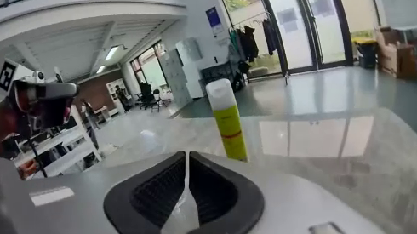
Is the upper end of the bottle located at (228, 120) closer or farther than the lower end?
closer
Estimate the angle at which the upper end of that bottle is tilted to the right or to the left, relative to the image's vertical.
left by 14°
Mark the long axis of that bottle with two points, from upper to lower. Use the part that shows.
(217, 79) and (238, 163)
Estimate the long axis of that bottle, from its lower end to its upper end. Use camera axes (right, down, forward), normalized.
(-0.27, -0.87, -0.42)
